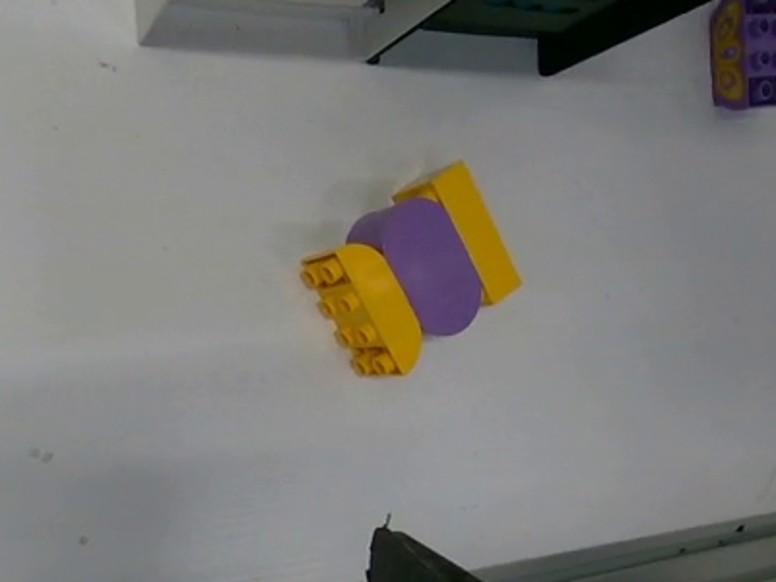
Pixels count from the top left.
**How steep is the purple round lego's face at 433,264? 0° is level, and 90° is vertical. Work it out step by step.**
Normal (right, down, forward): [0.55, -0.09, -0.83]
Up: [0.56, -0.08, -0.83]
Result: 1°

